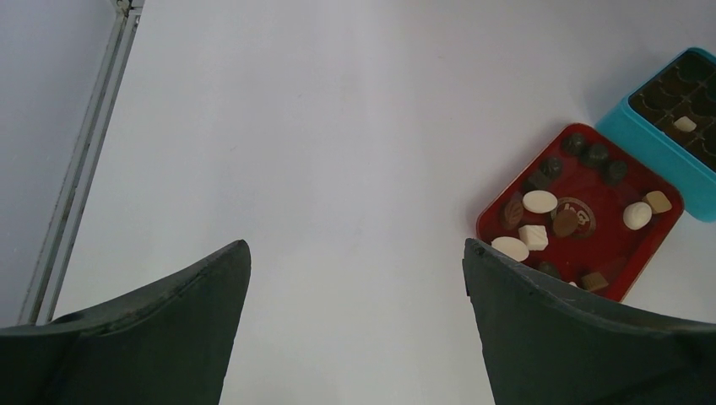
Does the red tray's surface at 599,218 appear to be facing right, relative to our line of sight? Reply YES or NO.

YES

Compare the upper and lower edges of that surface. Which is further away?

upper

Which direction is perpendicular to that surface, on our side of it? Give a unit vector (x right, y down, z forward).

[0.08, -0.41, -0.91]

